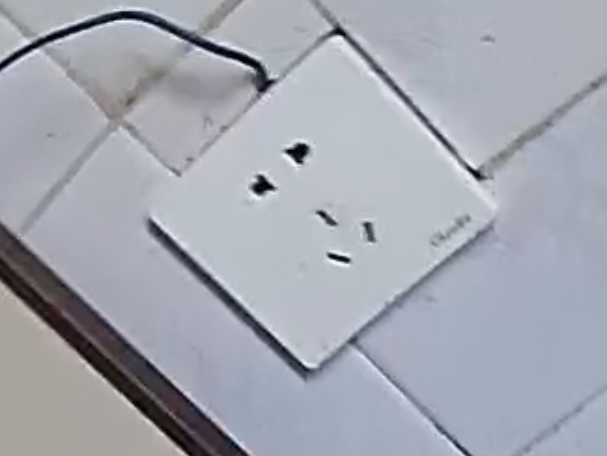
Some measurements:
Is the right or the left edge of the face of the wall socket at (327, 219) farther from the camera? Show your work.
Normal (right, down, forward): x=-0.28, y=0.27, z=-0.92
Result: Left.
